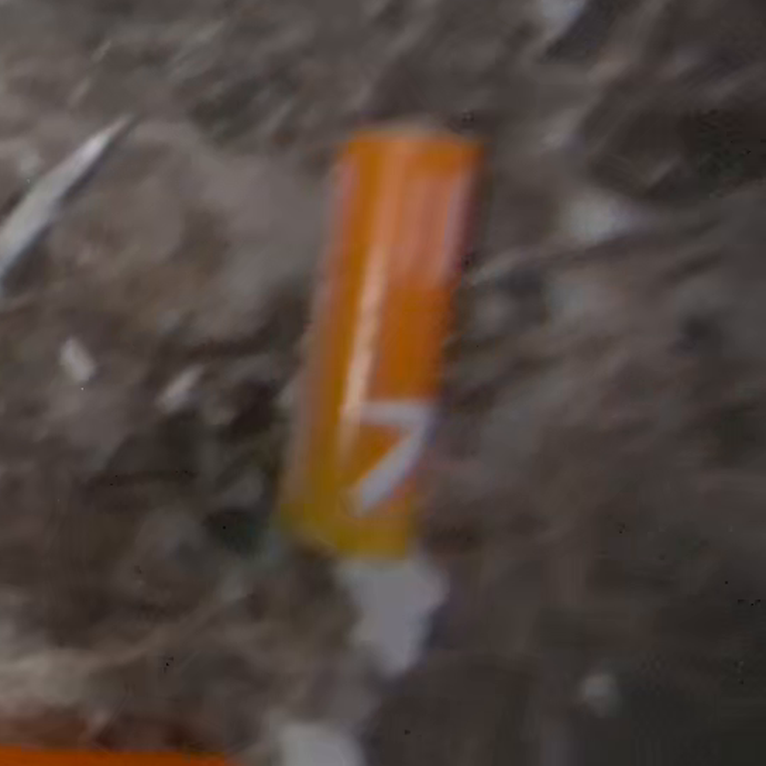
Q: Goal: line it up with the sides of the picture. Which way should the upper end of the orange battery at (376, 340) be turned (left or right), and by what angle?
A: turn it 9° left
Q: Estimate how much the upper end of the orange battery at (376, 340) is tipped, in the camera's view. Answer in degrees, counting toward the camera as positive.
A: 5
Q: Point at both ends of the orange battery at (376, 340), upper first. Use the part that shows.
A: (411, 127) and (340, 555)
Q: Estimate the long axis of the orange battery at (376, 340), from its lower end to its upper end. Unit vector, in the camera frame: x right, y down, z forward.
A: (0.19, -0.97, -0.12)
